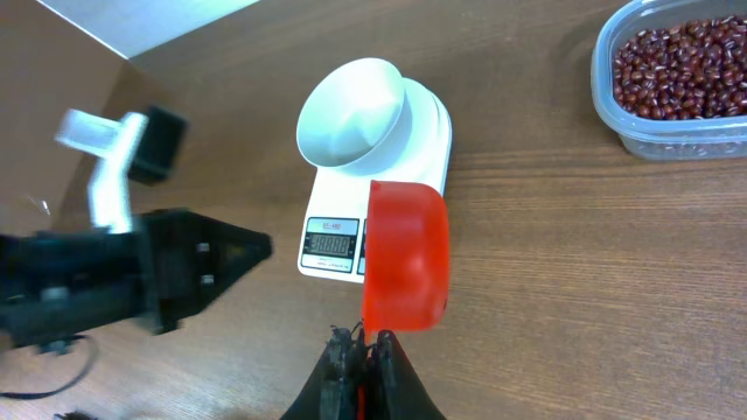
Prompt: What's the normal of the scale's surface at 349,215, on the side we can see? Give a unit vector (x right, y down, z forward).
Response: (-0.51, -0.22, -0.83)

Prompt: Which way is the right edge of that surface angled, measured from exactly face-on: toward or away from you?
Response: toward me

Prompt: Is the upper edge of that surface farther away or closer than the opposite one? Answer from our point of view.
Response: farther away

